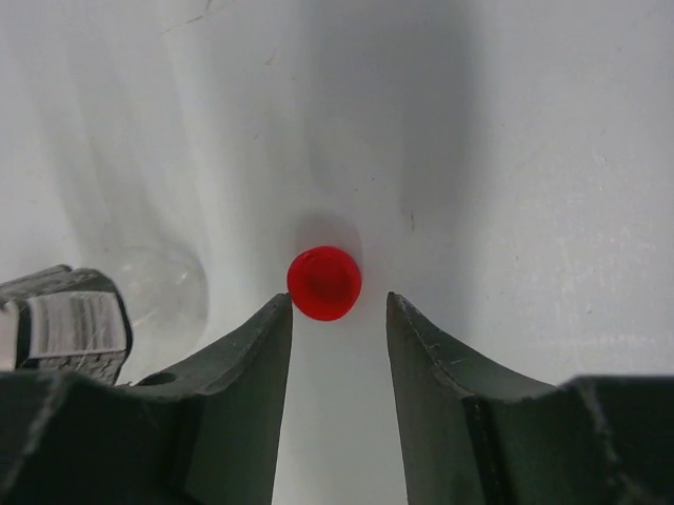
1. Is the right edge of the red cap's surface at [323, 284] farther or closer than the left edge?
closer
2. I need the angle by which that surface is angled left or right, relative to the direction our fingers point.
14° left
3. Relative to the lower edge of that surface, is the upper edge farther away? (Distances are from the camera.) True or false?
false
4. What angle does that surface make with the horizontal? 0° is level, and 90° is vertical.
10°
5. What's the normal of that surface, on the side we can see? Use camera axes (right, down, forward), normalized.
(-0.20, 0.17, -0.97)
